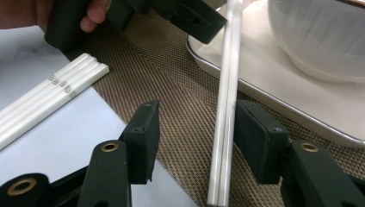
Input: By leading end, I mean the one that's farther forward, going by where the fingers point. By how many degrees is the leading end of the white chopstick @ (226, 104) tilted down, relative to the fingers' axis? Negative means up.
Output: -49
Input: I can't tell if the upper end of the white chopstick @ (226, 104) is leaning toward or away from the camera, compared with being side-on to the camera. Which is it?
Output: away
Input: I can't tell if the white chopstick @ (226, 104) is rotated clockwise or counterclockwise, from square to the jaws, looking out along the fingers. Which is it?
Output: clockwise
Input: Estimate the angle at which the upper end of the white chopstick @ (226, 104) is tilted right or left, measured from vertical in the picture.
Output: 5 degrees right
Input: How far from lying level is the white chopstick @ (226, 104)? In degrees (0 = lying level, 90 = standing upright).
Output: 9 degrees
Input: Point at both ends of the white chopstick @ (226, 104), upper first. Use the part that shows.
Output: (235, 0) and (217, 206)
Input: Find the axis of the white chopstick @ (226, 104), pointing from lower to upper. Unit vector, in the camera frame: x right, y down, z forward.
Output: x=0.17, y=-0.91, z=0.38
